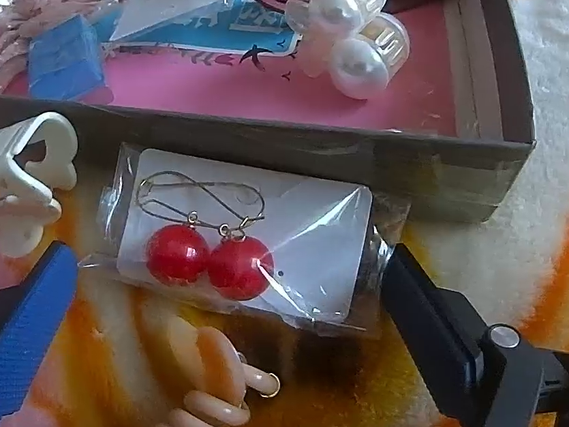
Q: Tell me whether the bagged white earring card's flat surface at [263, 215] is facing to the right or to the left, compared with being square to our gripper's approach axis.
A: left
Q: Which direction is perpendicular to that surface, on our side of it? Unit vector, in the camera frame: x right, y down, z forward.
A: [-0.06, -0.16, -0.99]
